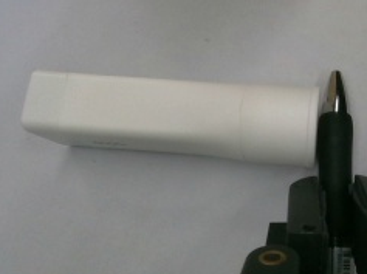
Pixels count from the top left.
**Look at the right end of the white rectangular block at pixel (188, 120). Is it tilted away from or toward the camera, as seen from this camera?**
Toward.

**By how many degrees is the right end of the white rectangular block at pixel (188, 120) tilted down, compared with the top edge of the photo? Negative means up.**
6

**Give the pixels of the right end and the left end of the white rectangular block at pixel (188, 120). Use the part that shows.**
(317, 134) and (20, 101)

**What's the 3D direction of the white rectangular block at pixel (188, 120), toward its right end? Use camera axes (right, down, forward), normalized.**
[0.93, 0.09, -0.36]

